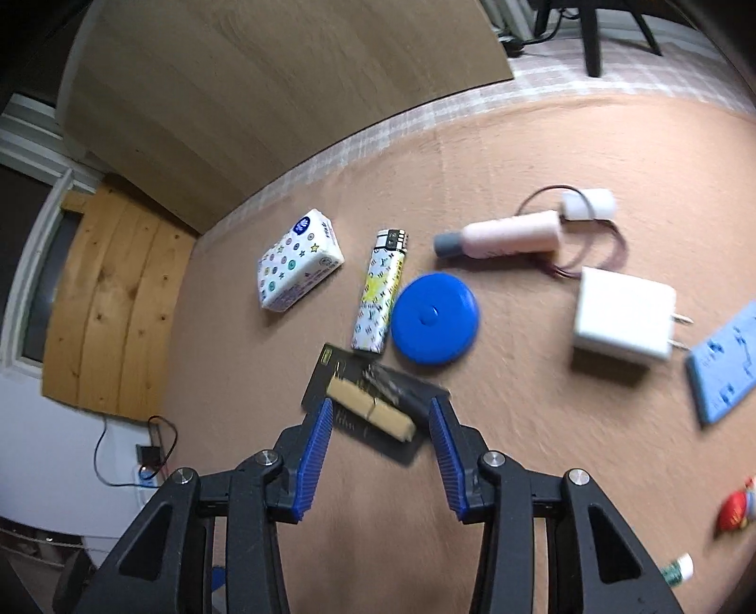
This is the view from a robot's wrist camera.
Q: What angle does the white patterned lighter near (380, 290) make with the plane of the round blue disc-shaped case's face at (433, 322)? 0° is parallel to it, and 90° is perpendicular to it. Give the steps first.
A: Ends: lower (365, 353); upper (395, 227)
Axis, upper to lower (right, down, forward): x=-0.22, y=0.95, z=-0.22
Other normal: x=-0.55, y=-0.27, z=-0.79
Result: 2°
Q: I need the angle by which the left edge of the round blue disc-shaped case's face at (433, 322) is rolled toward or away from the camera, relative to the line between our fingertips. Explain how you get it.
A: Normal (right, down, forward): x=-0.55, y=-0.27, z=-0.79
Line between the fingertips: x=1.00, y=0.00, z=0.00
Result: away from the camera by 33°
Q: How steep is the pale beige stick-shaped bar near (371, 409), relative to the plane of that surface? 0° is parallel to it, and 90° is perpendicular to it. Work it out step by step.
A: Ends: right (414, 436); left (329, 380)
Axis, left to right (right, down, forward): x=0.75, y=0.31, z=-0.59
Other normal: x=-0.55, y=-0.27, z=-0.79
Result: 2°
